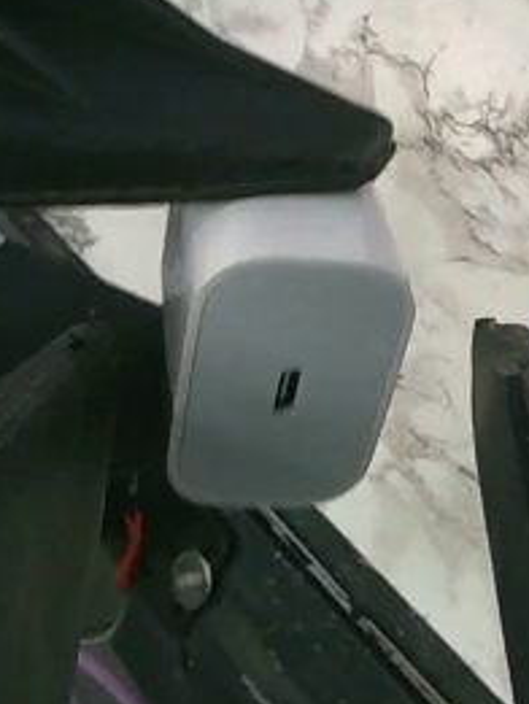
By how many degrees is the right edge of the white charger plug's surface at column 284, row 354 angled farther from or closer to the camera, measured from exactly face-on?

8 degrees farther

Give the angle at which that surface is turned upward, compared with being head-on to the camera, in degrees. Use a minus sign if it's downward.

-42

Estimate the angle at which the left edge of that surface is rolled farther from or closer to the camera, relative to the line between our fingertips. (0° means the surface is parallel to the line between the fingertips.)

8 degrees closer

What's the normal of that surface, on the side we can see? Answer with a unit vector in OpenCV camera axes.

x=0.09, y=0.67, z=-0.74

